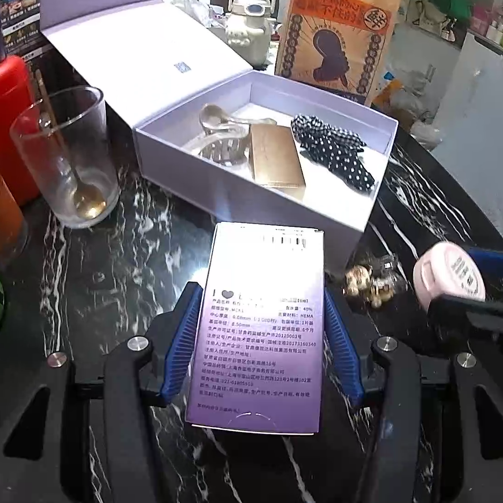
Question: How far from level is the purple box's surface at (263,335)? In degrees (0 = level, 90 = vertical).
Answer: 9 degrees.

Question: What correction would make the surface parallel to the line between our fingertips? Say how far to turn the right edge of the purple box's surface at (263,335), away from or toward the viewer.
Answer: Turn it toward the viewer by 1 degree.

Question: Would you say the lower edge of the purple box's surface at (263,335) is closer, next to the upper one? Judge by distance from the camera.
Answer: Yes.

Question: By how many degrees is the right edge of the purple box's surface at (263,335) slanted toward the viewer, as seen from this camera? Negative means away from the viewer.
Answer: -2

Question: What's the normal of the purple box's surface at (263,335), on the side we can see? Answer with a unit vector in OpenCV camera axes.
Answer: x=0.01, y=-0.44, z=-0.90

